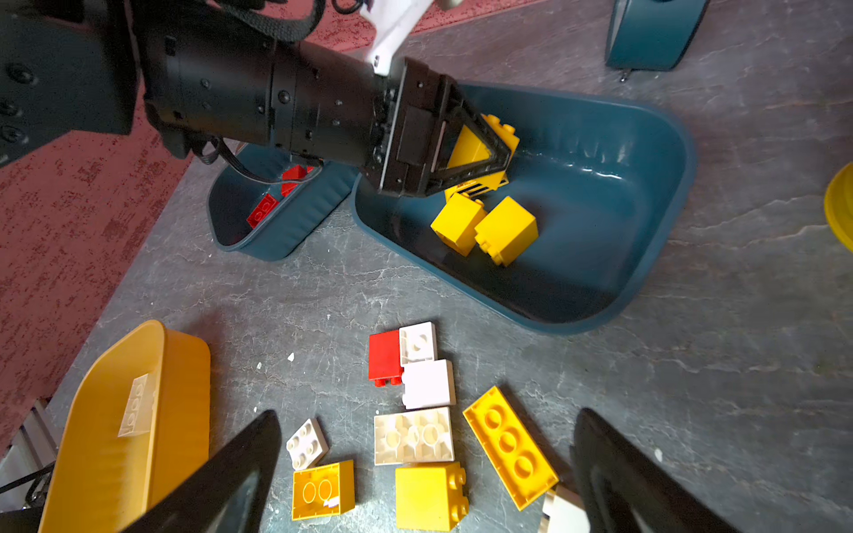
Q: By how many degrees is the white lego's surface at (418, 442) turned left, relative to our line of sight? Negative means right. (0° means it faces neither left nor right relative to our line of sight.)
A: 26
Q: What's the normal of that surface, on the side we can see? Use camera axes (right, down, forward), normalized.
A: [-0.42, -0.42, -0.80]
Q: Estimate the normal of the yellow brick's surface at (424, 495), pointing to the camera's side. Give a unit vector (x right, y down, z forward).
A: [-0.41, -0.36, -0.84]
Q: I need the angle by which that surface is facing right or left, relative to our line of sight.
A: 25° left
